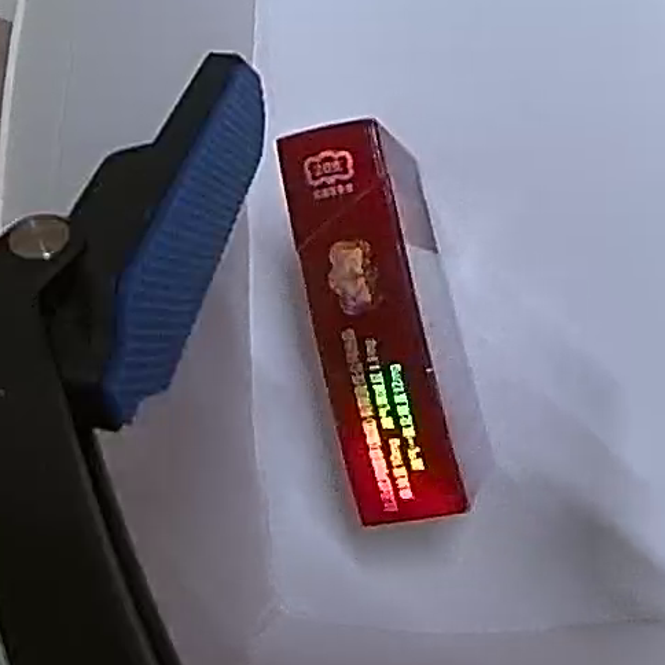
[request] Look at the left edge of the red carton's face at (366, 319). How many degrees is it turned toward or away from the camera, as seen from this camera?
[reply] 17 degrees away
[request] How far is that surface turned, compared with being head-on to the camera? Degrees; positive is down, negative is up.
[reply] 2
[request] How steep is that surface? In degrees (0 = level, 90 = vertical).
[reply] 4 degrees
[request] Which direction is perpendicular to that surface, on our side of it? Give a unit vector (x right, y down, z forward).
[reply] [-0.33, 0.04, -0.94]
